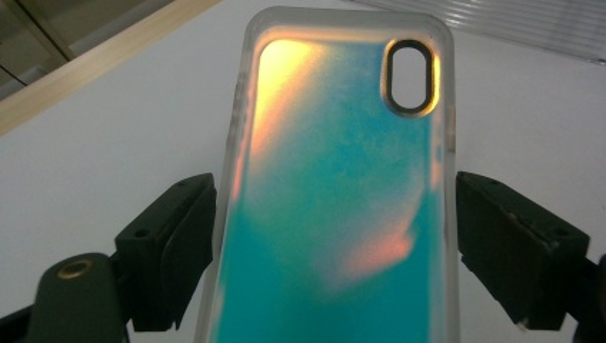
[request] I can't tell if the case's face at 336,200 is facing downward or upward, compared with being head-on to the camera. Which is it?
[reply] Up
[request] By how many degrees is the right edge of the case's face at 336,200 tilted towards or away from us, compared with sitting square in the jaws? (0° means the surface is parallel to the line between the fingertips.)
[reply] Towards by 3°
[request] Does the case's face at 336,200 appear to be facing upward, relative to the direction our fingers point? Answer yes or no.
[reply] Yes
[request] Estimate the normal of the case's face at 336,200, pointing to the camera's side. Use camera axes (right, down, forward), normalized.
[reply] [-0.05, -0.24, -0.97]
